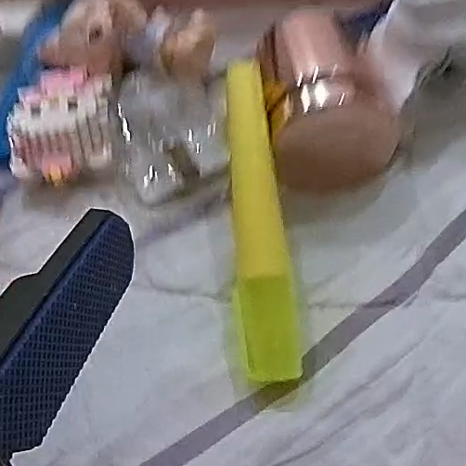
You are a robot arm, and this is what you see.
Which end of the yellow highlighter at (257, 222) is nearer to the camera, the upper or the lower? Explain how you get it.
Ends: upper (244, 61); lower (277, 382)
Axis, lower to upper (right, down, forward): x=-0.06, y=-0.94, z=0.35
Result: the lower end
